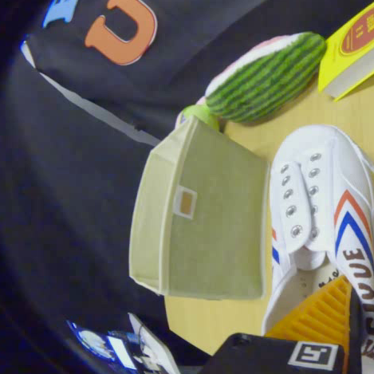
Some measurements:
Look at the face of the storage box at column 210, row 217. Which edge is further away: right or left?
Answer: the right edge
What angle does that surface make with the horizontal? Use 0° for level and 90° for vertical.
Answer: 87 degrees
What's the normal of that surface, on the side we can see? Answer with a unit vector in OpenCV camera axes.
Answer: x=0.42, y=-0.20, z=-0.88
